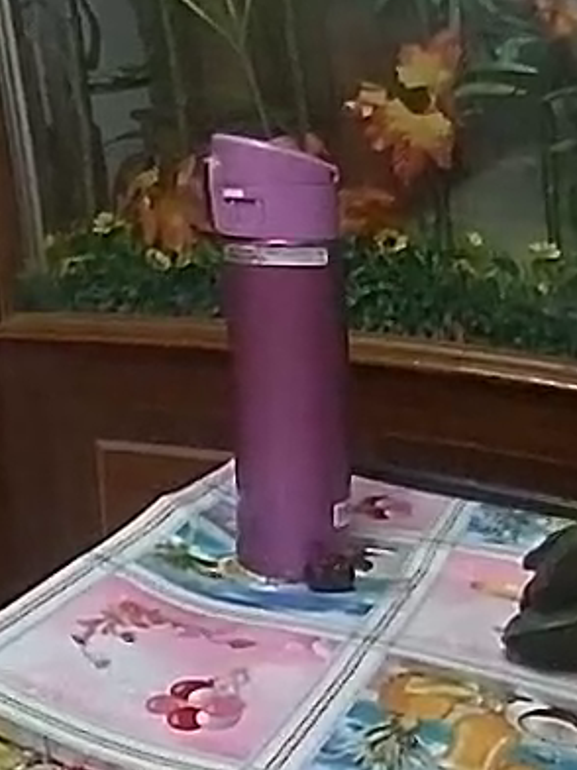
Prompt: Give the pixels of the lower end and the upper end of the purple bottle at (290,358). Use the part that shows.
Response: (295,583) and (271,134)

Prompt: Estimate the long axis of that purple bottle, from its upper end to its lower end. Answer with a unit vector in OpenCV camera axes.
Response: x=0.00, y=0.98, z=0.19

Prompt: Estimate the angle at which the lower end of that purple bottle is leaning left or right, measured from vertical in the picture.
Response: Right by 3 degrees.

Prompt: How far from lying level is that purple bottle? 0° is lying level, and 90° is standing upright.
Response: 86 degrees.

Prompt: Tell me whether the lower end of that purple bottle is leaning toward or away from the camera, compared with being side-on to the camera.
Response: Away.

